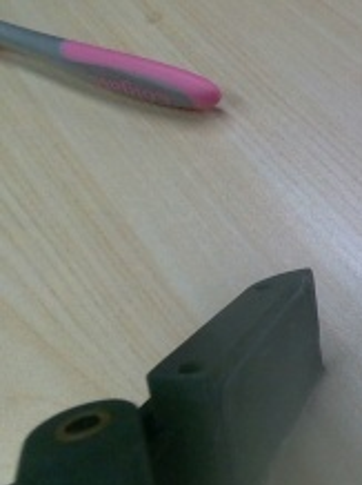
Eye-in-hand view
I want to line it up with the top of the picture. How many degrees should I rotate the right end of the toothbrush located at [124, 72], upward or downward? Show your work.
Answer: Ends: right [219, 101]; left [0, 32]
Result: turn it 17 degrees up
